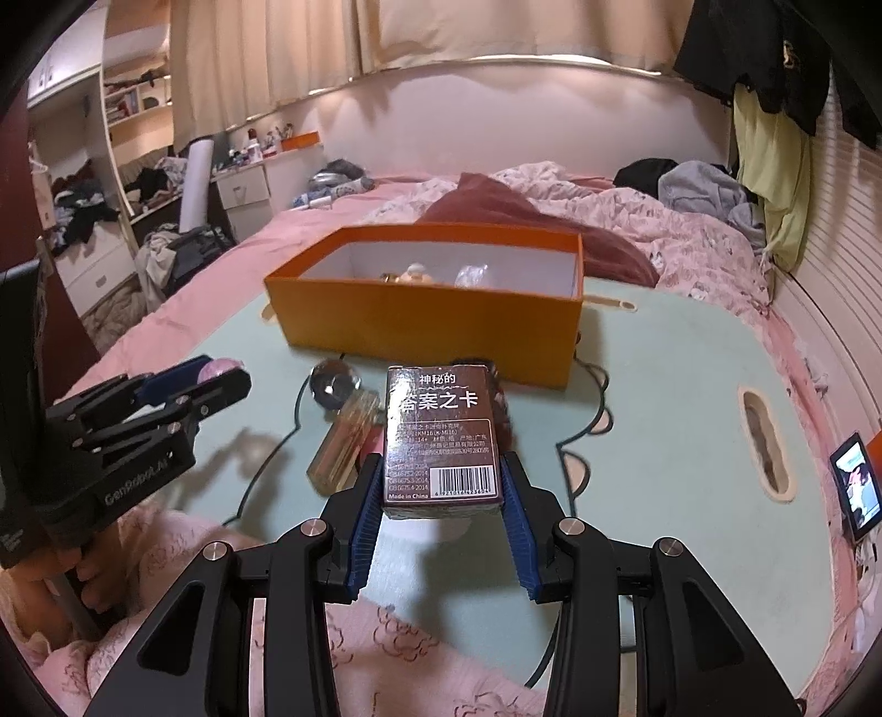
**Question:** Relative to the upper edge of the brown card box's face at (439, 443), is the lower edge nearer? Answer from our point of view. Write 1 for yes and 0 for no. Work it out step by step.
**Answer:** Normal (right, down, forward): [-0.11, -0.66, -0.75]
Result: 1

